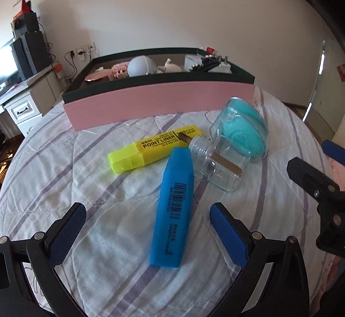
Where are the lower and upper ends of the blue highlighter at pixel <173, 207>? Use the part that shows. <163, 266> and <180, 147>
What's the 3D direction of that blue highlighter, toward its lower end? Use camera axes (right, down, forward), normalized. x=-0.10, y=0.79, z=-0.61
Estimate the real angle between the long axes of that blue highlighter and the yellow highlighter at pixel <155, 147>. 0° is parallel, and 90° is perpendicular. 48 deg
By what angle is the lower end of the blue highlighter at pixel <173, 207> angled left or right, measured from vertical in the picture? 8 deg left
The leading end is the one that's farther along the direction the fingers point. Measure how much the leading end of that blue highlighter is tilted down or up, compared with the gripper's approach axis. 39 deg up
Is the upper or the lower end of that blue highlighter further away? the upper end
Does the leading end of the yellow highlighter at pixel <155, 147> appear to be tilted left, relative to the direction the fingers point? no
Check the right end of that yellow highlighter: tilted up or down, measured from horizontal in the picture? up
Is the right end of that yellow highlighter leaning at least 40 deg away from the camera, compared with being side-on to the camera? no
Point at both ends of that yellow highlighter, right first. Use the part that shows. <199, 127> and <111, 168>
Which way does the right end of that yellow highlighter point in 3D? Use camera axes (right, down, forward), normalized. x=0.80, y=-0.42, z=0.42
